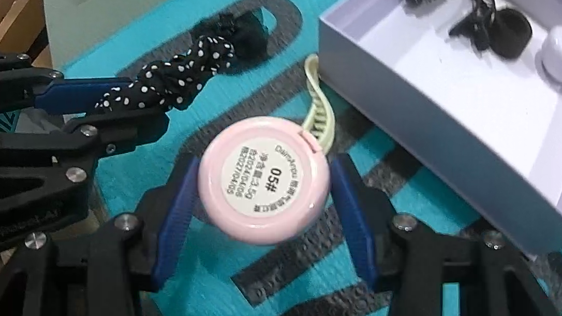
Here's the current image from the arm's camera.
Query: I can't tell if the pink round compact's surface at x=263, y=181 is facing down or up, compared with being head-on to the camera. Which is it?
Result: up
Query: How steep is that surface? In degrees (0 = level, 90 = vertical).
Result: 5 deg
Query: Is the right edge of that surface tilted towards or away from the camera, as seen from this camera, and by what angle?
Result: 9 deg towards
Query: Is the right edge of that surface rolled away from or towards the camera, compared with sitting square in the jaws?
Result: towards
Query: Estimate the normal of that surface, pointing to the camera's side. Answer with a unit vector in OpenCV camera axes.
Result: [-0.11, -0.27, -0.96]
